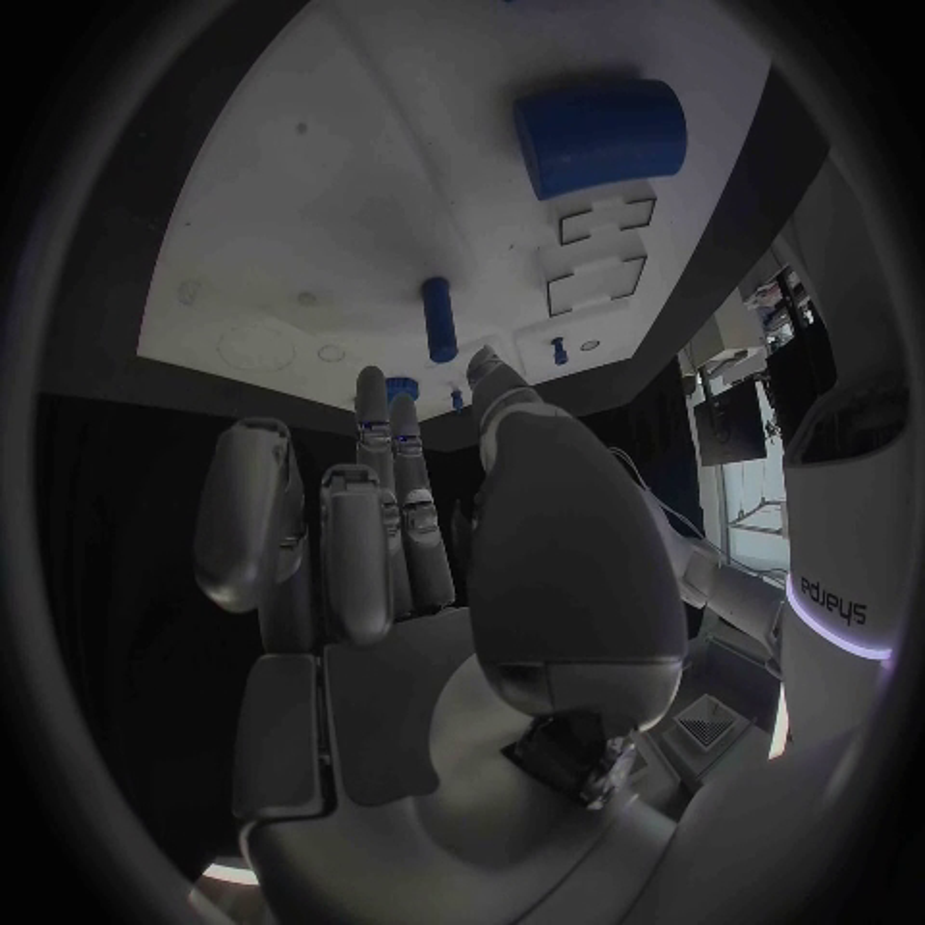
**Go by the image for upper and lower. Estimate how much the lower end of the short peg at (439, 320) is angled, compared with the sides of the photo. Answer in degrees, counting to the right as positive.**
9

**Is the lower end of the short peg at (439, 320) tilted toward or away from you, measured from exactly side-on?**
Toward me.

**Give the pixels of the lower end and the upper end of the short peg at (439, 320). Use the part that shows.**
(445, 363) and (432, 277)

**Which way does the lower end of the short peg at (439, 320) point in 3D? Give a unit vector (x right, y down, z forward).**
(0.18, 0.98, -0.07)

